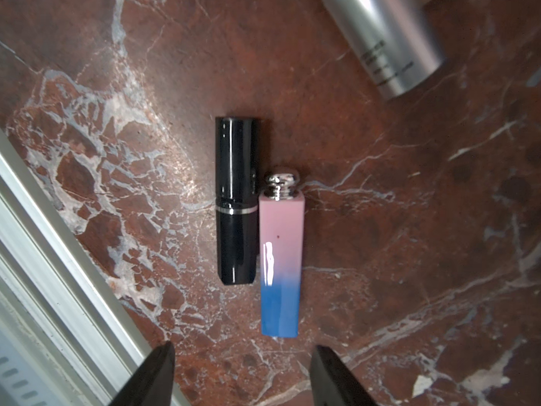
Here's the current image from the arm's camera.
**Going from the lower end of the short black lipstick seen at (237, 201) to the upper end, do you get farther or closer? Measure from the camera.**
Closer

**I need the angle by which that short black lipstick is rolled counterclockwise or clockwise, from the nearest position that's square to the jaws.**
0 degrees

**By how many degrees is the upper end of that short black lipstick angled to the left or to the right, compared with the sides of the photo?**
0 degrees

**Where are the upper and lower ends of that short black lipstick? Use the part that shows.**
(237, 116) and (237, 284)

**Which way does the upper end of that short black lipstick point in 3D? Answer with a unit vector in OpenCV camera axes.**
(0.04, -0.96, -0.28)

